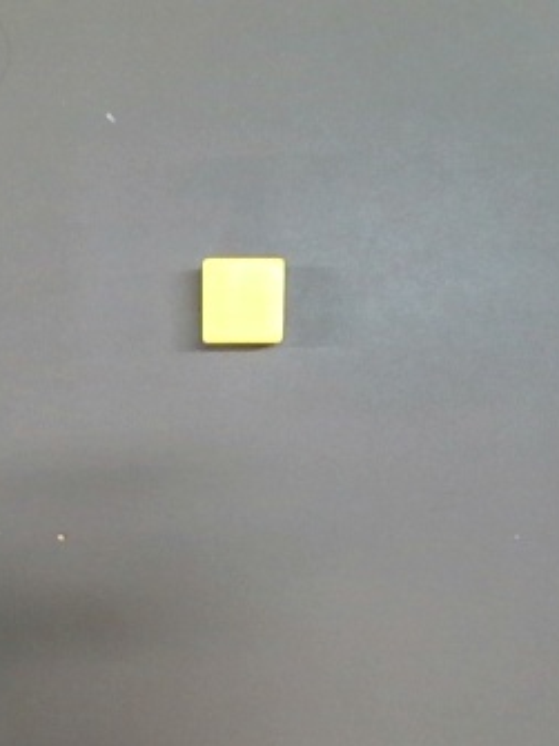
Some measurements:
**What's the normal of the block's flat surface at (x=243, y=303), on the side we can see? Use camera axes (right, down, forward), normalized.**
x=-0.04, y=0.16, z=-0.99

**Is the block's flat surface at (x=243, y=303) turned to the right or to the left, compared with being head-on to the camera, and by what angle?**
5° to the left

